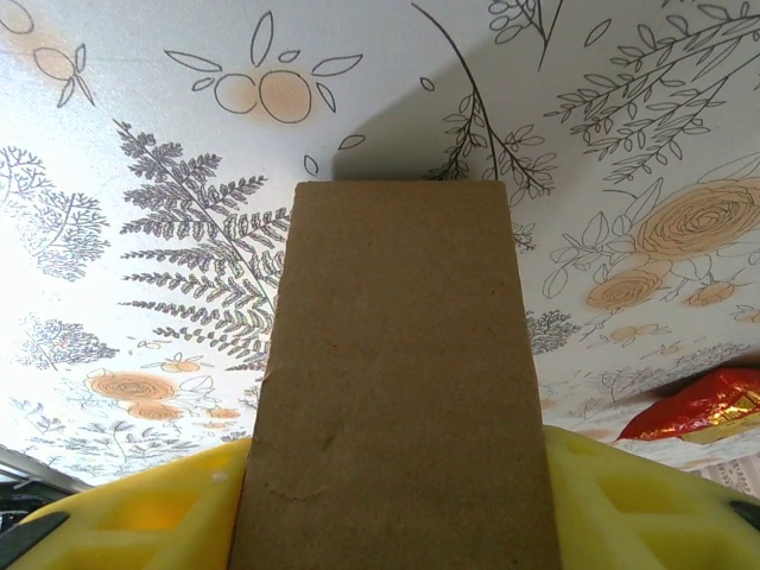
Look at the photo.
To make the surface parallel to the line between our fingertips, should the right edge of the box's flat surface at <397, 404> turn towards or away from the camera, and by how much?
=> 0 degrees
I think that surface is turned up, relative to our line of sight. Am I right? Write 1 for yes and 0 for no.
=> 1
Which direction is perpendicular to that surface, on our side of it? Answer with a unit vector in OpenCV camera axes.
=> [-0.02, -0.48, -0.88]
